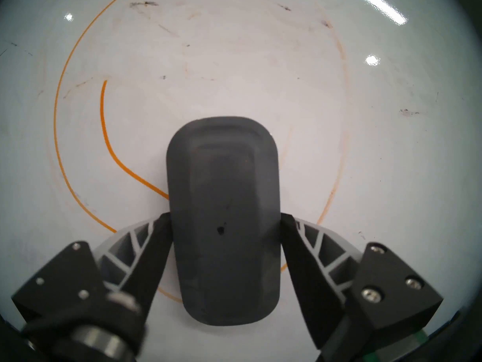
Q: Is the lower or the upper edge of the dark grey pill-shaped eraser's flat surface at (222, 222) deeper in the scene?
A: lower
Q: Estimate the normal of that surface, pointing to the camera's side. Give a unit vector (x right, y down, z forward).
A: (0.09, 0.14, -0.99)
